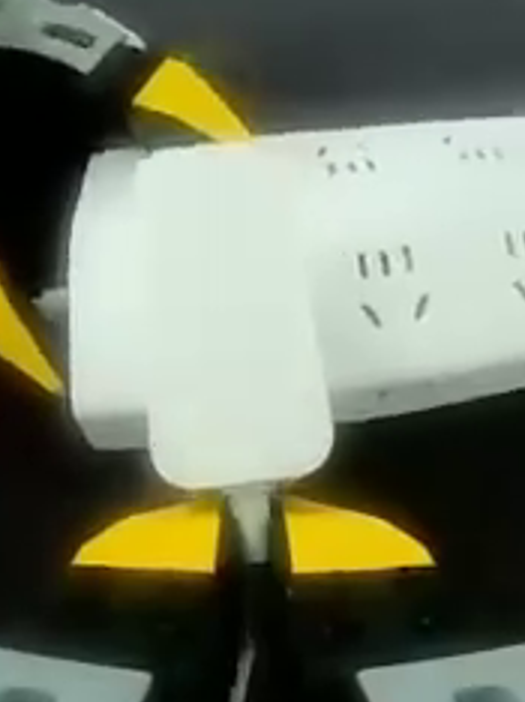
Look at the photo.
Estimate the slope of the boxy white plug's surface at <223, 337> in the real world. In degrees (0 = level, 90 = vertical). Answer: 18 degrees
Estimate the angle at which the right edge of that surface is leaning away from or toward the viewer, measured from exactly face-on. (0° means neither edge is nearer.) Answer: Toward by 10 degrees
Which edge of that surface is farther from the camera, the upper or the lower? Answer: Upper
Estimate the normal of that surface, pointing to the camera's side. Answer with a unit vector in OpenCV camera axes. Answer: (-0.12, -0.27, -0.95)
